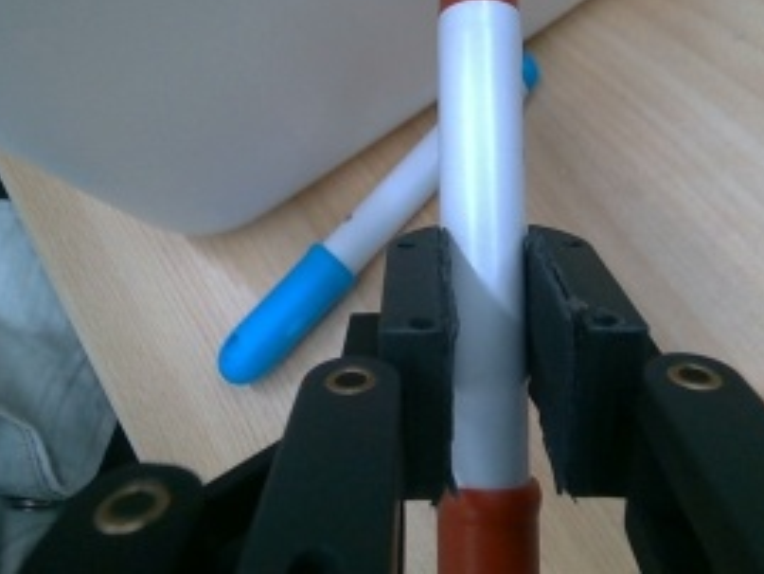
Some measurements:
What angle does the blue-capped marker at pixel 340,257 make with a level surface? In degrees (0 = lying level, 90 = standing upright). 2 degrees
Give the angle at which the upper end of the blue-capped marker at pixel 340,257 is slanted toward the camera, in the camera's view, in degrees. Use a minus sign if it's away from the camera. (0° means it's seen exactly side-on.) -2
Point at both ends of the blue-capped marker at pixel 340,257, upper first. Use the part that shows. 449,142 and 225,379
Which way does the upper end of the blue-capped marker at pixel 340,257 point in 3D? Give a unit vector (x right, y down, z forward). (0.68, -0.74, 0.04)
